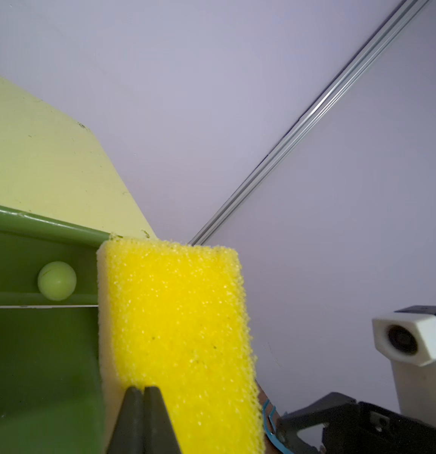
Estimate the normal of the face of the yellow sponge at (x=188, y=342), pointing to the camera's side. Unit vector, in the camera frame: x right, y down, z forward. [0.65, -0.33, -0.68]
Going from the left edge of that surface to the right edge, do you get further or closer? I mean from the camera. further
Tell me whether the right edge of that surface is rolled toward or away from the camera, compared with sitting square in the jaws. away
